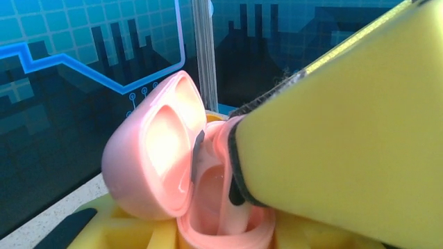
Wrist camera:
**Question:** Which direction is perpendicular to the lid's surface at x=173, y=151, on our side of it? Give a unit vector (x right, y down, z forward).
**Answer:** (0.86, -0.29, -0.43)

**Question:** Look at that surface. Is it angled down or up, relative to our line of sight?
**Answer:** up

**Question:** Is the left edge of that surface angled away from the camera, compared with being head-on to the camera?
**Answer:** no

